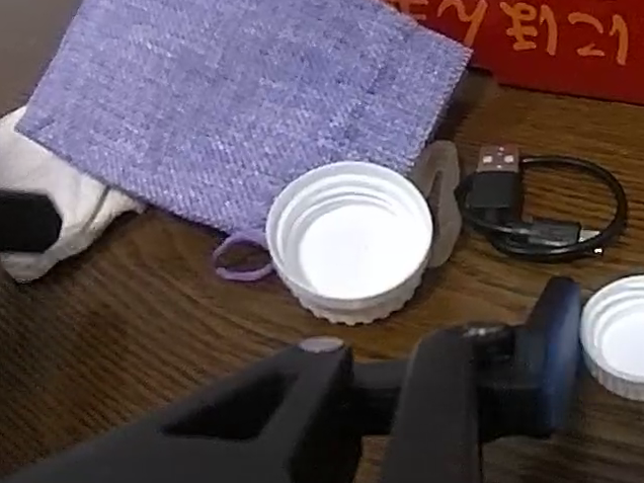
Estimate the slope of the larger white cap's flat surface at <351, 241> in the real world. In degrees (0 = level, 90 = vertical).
17 deg
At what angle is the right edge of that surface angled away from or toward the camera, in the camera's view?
toward by 13 deg
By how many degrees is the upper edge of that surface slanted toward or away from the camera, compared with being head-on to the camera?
away by 31 deg
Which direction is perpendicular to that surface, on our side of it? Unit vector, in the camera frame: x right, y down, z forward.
[-0.22, -0.50, -0.84]
